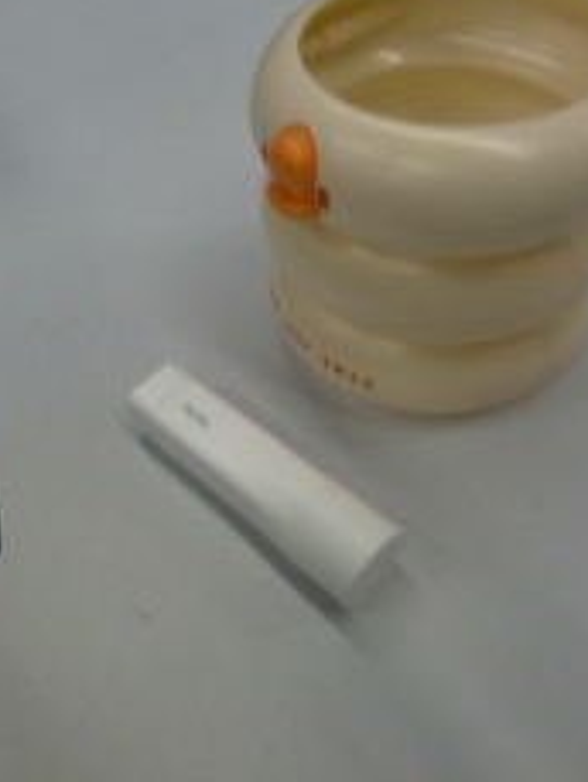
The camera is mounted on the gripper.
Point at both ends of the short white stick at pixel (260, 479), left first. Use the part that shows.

(138, 386) and (386, 575)

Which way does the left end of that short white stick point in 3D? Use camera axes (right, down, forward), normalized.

x=-0.74, y=-0.48, z=0.47

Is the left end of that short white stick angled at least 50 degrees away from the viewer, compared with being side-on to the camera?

No

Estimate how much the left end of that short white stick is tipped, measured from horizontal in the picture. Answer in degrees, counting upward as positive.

37

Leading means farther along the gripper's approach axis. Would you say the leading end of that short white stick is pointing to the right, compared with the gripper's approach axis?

No

